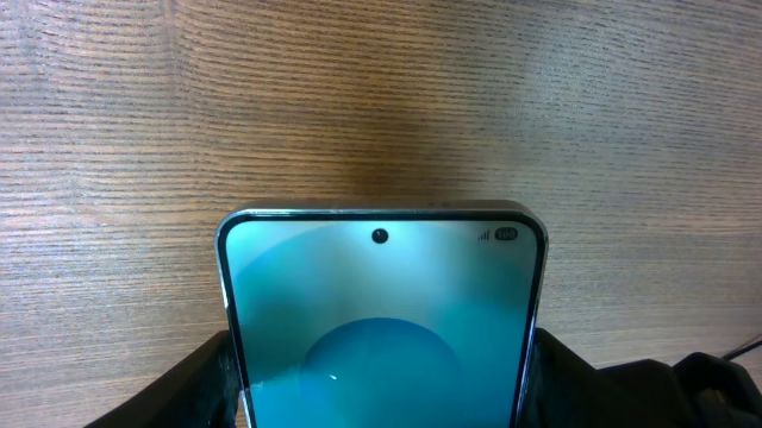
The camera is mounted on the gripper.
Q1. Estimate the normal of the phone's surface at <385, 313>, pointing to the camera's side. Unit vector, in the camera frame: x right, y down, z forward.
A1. (0.01, 0.31, -0.95)

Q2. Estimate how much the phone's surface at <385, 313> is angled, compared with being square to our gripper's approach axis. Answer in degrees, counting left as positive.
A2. -1

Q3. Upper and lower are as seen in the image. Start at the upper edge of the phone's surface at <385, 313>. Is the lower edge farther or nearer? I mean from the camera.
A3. Farther.

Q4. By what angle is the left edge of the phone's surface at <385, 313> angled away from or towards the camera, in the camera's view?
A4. Towards the camera by 1 degree.

